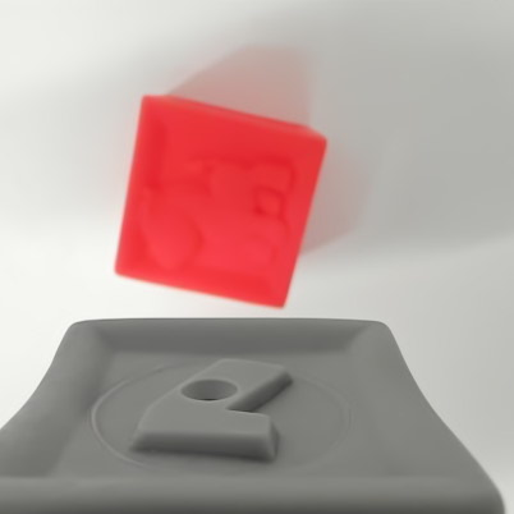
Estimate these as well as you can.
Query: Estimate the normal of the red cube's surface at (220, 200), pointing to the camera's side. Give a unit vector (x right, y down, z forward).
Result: (0.04, 0.25, -0.97)
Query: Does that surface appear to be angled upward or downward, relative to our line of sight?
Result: Down.
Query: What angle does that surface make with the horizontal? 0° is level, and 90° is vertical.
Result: 1 degree.
